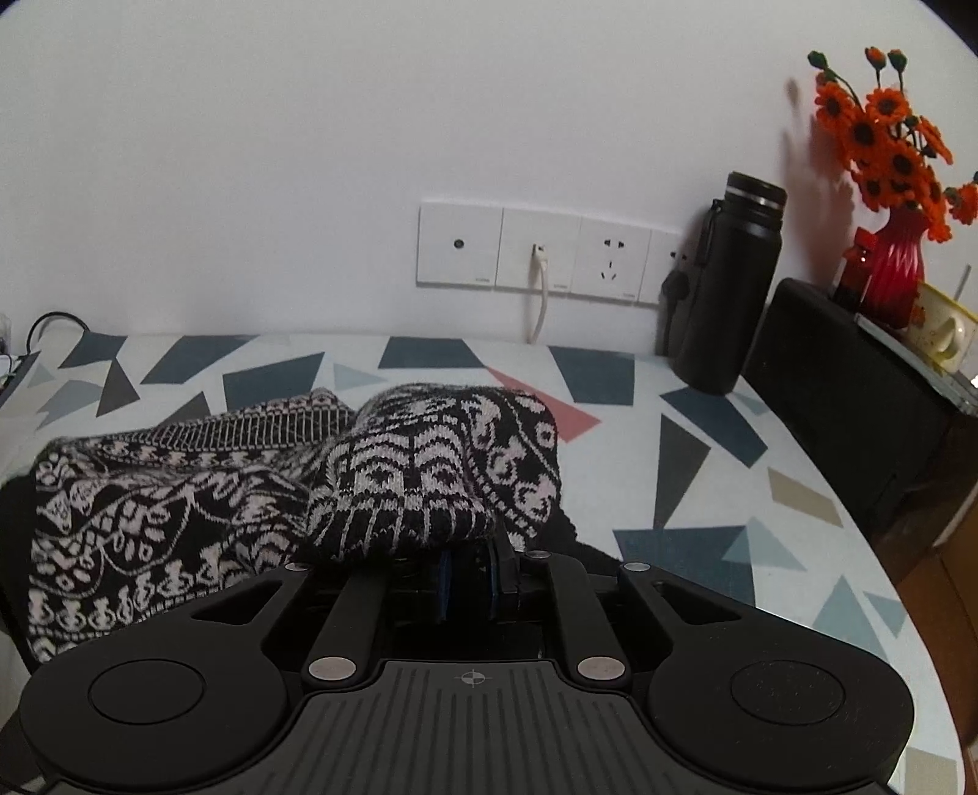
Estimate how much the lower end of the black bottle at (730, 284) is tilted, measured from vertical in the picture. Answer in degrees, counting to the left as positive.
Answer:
14
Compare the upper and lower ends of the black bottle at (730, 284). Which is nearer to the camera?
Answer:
upper
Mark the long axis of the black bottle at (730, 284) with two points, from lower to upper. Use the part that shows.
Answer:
(700, 390) and (751, 177)
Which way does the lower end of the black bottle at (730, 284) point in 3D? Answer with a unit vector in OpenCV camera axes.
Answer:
[-0.08, 0.86, 0.50]
